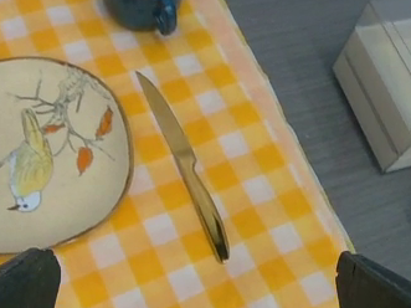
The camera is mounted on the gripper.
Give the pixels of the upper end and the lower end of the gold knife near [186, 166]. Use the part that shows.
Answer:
[144, 69] and [228, 260]
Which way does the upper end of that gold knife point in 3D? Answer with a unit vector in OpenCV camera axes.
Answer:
[-0.38, -0.83, 0.42]
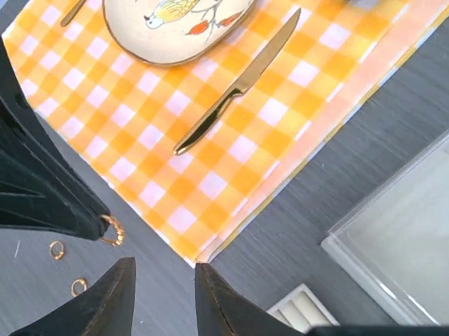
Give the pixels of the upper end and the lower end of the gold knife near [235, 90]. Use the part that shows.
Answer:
[304, 14] and [176, 155]
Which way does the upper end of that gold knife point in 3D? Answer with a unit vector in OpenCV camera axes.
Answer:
[0.68, -0.73, 0.11]
